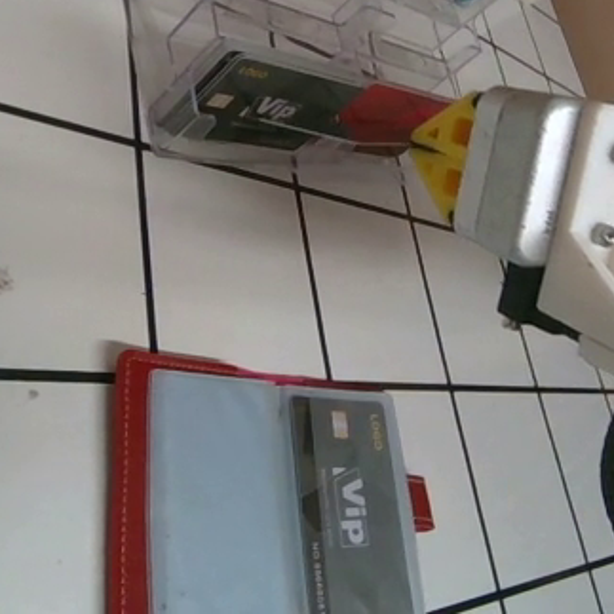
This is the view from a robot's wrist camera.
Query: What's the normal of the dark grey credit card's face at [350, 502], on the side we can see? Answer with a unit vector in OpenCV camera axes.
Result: x=0.67, y=-0.28, z=-0.69
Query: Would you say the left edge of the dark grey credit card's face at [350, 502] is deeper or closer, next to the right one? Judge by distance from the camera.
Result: closer
